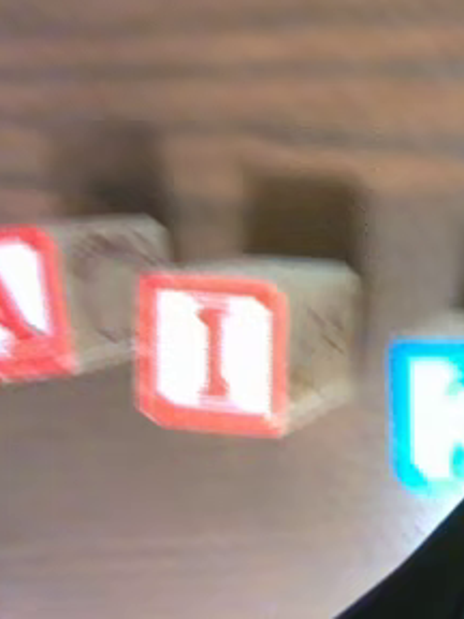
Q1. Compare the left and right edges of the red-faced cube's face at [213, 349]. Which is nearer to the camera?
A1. Right

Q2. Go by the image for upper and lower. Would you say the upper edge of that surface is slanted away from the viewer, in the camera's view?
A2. No

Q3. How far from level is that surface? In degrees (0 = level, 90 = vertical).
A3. 1°

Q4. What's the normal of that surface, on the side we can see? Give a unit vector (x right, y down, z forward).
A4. [-0.58, 0.14, -0.80]

